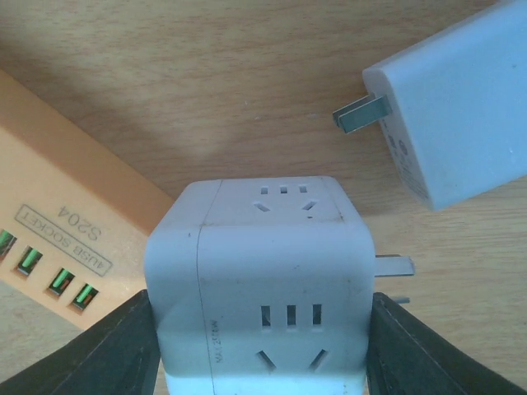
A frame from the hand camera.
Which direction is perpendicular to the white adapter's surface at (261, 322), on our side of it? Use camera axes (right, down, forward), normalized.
[-0.01, 0.28, -0.96]
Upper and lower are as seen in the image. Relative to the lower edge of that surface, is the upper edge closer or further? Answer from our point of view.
closer
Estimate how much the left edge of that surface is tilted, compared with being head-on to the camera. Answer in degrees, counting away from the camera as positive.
1
